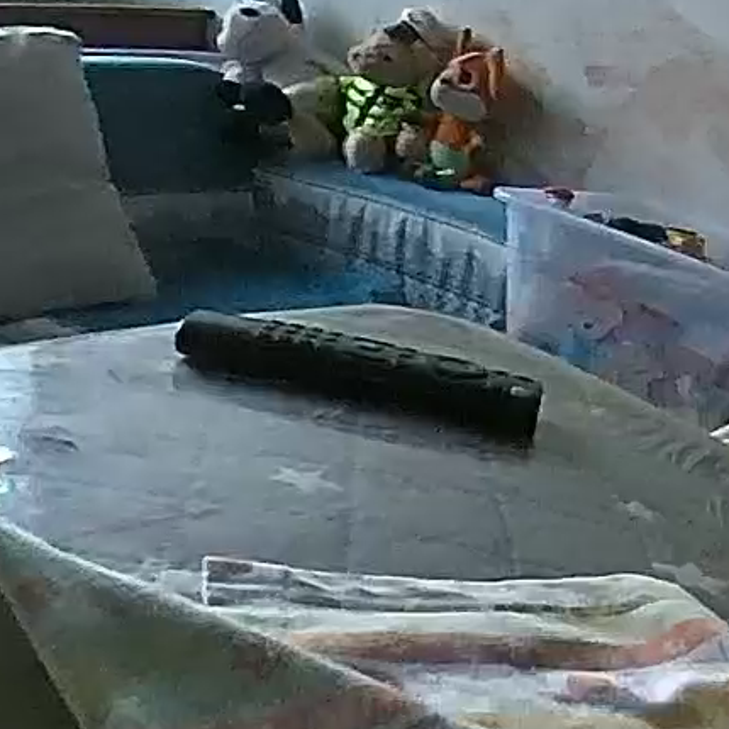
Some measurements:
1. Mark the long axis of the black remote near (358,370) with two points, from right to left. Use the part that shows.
(539,414) and (175,335)
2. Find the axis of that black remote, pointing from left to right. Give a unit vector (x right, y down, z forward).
x=0.97, y=0.18, z=-0.14
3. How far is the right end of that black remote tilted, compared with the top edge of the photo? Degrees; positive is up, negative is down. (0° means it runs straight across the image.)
-12
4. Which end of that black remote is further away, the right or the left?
the left end
